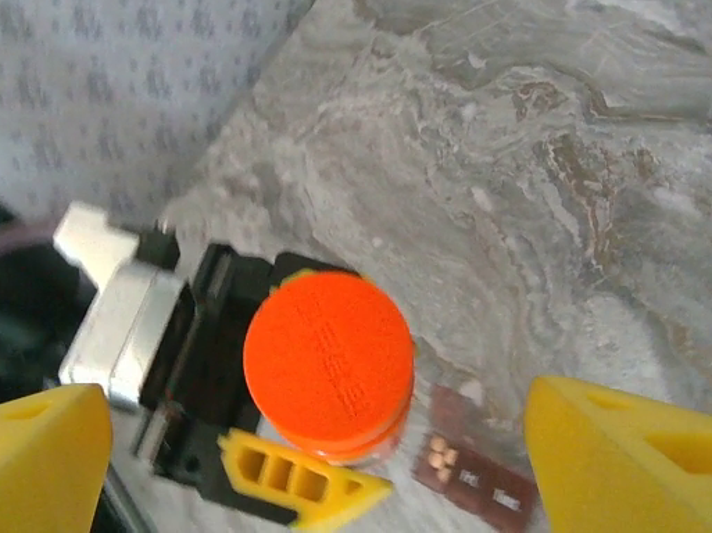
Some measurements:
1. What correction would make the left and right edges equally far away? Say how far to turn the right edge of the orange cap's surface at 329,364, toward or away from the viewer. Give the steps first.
Normal (right, down, forward): [0.06, -0.40, -0.92]
Result: turn it 1 degree toward the viewer
